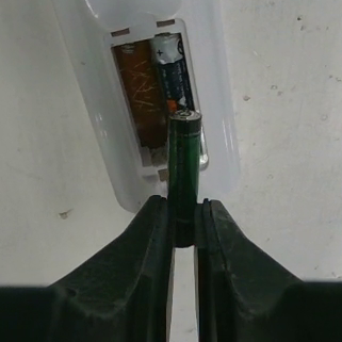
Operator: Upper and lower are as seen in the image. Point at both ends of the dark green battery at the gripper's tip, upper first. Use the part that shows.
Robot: [184, 110] and [182, 246]
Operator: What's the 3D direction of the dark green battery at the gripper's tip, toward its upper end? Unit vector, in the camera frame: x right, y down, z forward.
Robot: [0.00, -0.94, -0.33]
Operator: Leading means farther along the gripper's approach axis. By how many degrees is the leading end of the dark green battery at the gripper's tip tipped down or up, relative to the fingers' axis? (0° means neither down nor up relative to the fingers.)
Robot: up by 57 degrees
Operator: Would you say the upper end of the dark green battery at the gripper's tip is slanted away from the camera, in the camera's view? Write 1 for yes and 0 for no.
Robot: 0
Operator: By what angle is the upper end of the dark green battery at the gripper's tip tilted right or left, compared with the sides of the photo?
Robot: right by 1 degree
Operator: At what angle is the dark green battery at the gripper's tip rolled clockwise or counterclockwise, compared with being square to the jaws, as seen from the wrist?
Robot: clockwise by 1 degree
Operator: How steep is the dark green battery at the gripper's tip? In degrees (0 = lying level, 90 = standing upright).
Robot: 17 degrees
